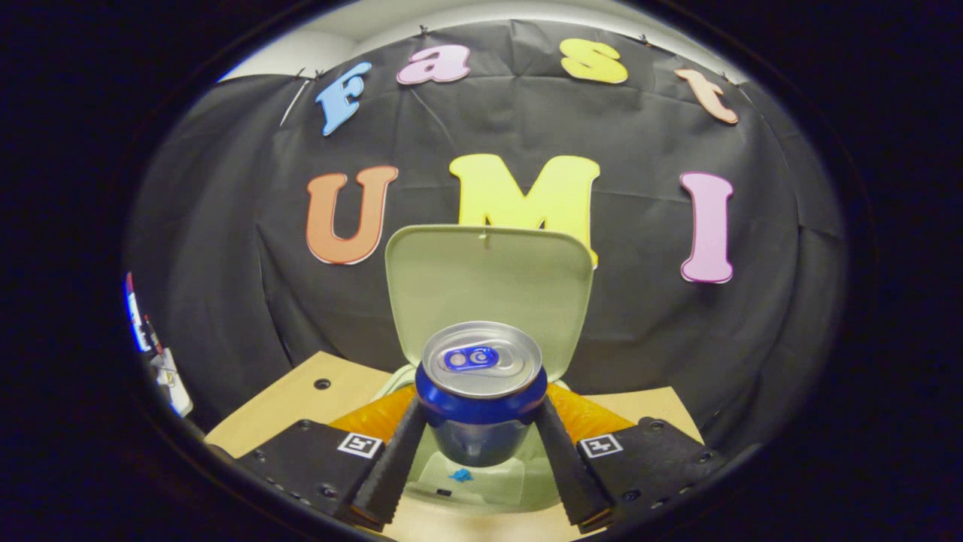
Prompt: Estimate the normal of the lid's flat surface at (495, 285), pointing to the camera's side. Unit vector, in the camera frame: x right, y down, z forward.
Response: x=-0.16, y=0.30, z=-0.94

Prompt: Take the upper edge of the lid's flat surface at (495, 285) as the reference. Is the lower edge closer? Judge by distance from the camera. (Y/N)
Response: N

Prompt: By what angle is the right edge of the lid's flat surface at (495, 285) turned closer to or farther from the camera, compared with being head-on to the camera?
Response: 7° closer to the camera.

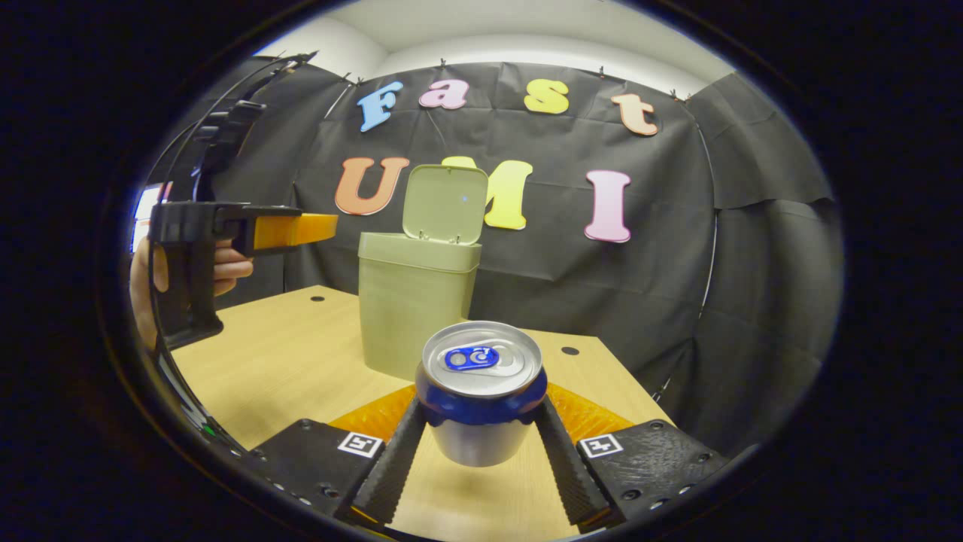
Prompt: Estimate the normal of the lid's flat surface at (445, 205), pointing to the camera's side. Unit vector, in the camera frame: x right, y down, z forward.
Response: x=-0.10, y=0.20, z=-0.98

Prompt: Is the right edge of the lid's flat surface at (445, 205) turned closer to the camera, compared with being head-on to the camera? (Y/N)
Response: Y

